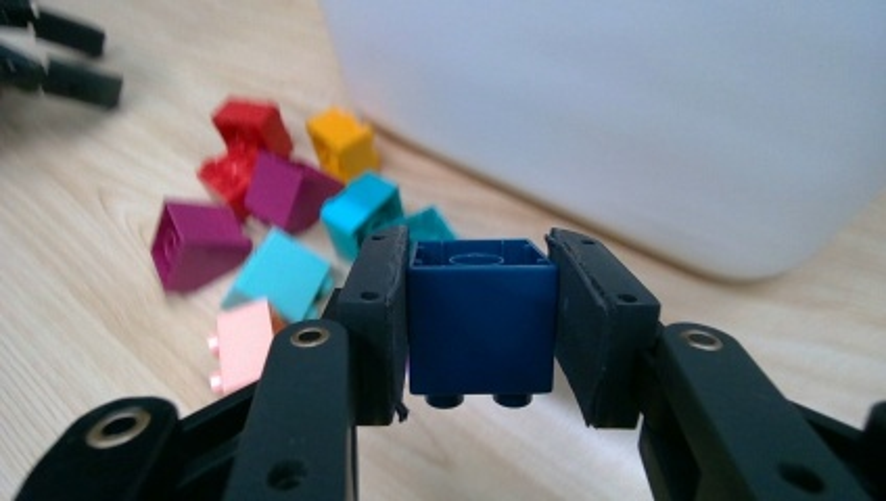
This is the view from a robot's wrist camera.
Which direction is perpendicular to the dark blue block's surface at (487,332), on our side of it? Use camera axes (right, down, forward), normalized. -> x=0.00, y=0.20, z=-0.98
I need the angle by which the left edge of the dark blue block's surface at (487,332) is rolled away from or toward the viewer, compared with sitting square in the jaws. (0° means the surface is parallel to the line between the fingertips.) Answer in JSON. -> {"direction": "away", "degrees": 1}
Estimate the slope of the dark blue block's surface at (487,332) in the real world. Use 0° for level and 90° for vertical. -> 49 deg.
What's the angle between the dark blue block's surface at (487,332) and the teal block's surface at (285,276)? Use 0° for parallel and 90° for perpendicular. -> 47 deg.
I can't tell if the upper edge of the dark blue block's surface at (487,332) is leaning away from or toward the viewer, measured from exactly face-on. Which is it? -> Toward.
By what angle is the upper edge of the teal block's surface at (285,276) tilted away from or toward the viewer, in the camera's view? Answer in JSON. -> {"direction": "away", "degrees": 16}
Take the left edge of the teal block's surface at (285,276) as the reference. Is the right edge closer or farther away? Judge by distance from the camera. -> Farther away.
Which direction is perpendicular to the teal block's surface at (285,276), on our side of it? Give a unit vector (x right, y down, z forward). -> x=0.57, y=-0.32, z=-0.76
